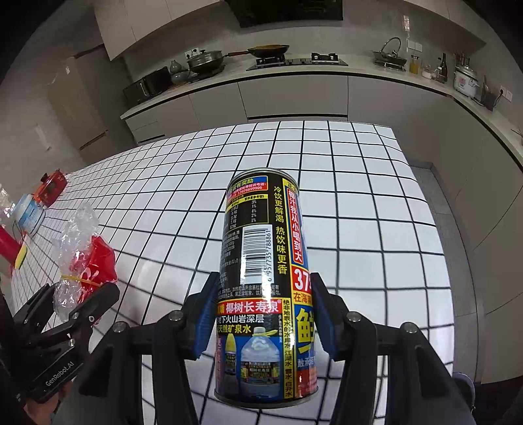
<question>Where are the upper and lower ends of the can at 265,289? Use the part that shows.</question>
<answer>263,168 and 266,408</answer>
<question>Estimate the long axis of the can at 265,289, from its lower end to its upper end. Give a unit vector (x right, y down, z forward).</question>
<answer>[-0.01, -0.82, 0.57]</answer>
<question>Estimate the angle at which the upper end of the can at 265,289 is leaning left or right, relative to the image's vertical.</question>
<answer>Left by 1 degree.</answer>
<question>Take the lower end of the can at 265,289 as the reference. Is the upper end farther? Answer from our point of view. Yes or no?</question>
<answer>Yes.</answer>
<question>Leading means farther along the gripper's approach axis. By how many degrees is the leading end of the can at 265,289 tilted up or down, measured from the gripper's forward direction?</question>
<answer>Up by 44 degrees.</answer>
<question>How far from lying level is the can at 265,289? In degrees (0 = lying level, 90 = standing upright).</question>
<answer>5 degrees.</answer>
